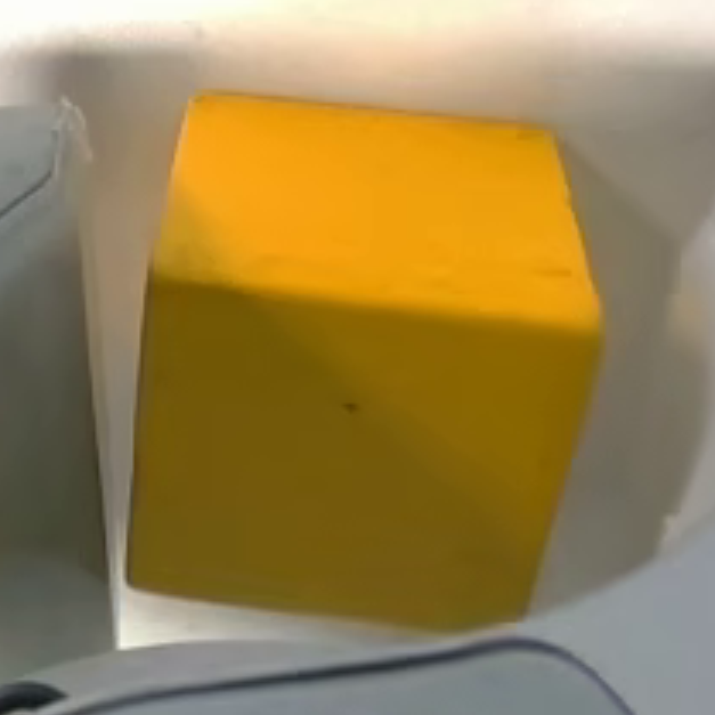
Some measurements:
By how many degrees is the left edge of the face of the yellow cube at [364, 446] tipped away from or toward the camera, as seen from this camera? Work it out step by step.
Normal (right, down, forward): [0.02, 0.51, -0.86]
Result: Toward by 1°
